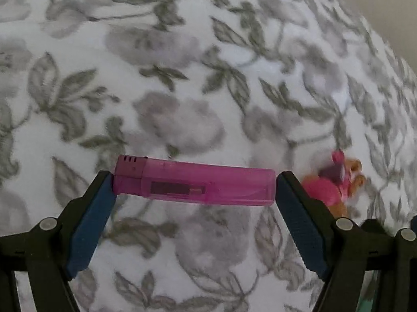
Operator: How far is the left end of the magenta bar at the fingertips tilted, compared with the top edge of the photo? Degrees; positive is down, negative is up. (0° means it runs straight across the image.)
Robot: -6
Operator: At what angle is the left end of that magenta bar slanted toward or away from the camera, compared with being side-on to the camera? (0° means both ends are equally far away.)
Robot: 3 deg toward
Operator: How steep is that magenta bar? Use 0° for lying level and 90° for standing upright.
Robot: 11 deg
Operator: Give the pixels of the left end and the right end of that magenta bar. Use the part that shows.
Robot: [114, 172] and [275, 188]
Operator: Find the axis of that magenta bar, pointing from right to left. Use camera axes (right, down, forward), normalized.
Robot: [-0.99, -0.10, -0.09]
